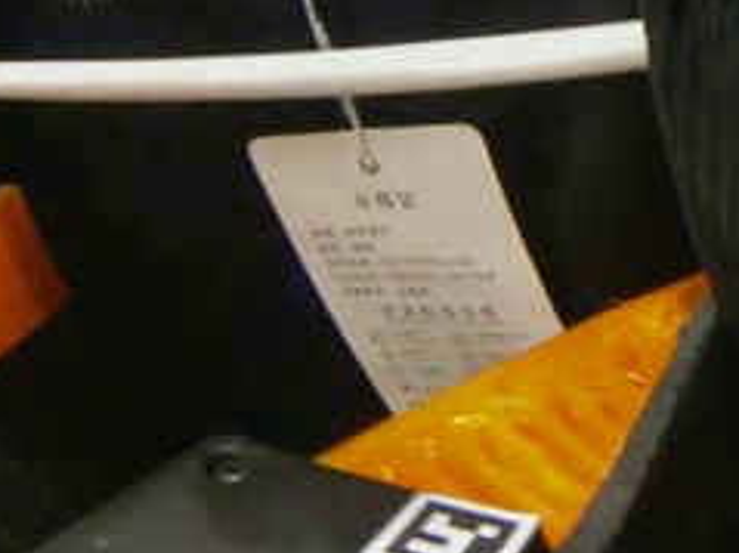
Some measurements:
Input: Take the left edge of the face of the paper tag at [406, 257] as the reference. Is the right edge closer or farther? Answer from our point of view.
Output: Closer
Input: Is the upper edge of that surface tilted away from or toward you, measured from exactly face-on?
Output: Toward
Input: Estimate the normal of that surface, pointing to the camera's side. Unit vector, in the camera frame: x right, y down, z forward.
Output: x=-0.46, y=0.54, z=-0.71
